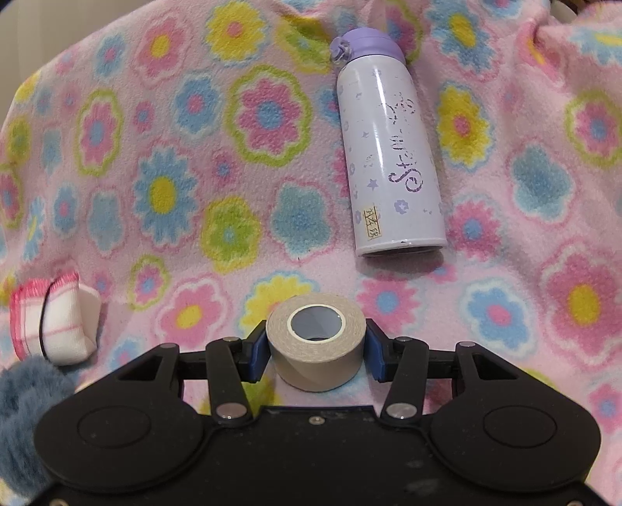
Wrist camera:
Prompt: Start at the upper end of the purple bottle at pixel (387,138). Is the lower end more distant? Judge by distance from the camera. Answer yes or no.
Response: No

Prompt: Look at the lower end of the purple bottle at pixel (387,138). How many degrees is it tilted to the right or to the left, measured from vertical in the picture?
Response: 12° right

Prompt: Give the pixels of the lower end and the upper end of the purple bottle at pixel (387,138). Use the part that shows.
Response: (406,253) and (359,27)

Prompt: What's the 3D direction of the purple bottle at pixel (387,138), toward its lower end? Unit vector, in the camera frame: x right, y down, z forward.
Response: [0.08, 0.99, -0.14]

